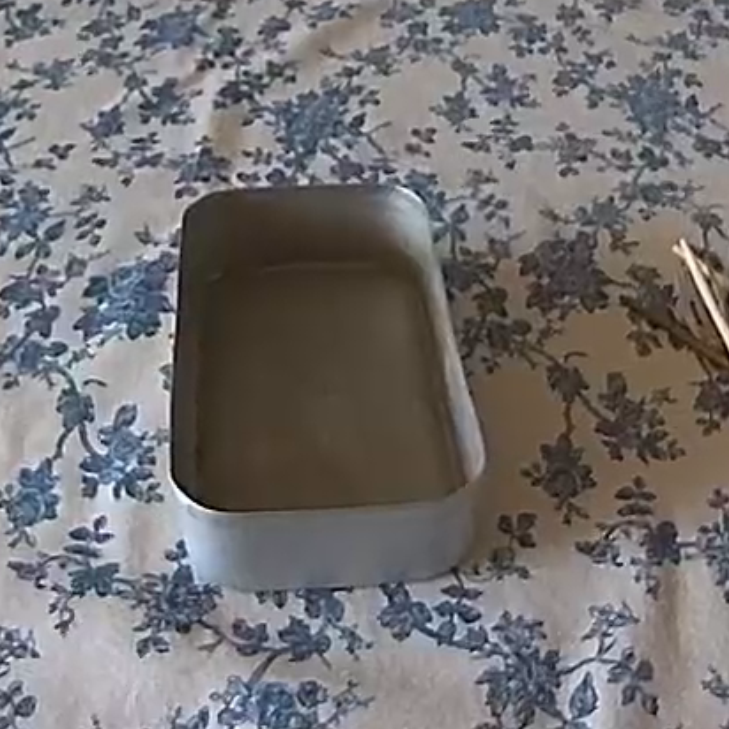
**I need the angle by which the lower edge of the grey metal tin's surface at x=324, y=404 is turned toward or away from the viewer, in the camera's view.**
Toward by 43°.

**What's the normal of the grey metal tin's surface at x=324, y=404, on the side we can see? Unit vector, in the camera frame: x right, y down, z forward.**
[0.01, -0.70, -0.71]

